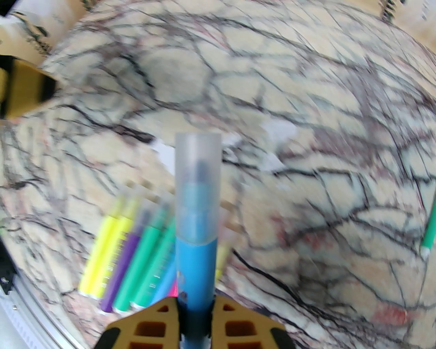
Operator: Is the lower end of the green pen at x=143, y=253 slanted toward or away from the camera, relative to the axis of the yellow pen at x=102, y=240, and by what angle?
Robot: 1 deg toward the camera
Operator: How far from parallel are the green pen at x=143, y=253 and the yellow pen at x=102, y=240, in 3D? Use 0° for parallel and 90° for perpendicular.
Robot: 1 deg
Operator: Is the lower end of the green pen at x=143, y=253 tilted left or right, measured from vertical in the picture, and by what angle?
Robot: 24 deg left
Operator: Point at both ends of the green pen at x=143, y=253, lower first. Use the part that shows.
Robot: x=118, y=312 and x=170, y=193
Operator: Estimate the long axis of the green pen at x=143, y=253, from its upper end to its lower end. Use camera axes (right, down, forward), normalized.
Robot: (-0.37, 0.88, -0.29)
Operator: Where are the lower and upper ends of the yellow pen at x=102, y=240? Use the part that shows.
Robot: x=82, y=294 and x=126, y=185
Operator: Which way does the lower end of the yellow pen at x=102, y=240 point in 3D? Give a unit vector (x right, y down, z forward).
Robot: (-0.37, 0.89, -0.27)
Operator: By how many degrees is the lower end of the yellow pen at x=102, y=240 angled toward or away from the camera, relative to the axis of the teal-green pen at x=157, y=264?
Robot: 1 deg toward the camera
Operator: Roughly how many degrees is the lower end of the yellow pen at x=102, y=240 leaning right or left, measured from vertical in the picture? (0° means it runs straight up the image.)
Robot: 22 deg left
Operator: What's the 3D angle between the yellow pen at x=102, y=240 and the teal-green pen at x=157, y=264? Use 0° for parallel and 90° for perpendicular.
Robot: 2 deg
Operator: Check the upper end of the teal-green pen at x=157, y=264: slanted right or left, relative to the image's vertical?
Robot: right
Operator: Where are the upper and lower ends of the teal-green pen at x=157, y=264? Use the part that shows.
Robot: x=176, y=219 and x=139, y=308
